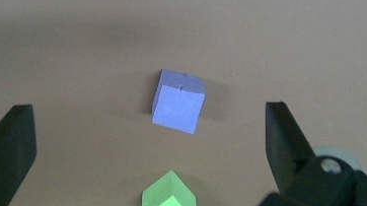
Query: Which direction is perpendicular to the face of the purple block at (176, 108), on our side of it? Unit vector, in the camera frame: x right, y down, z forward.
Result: (-0.01, 0.42, -0.91)
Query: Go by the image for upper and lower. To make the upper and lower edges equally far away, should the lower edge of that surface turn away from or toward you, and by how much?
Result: Turn it 26° toward me.
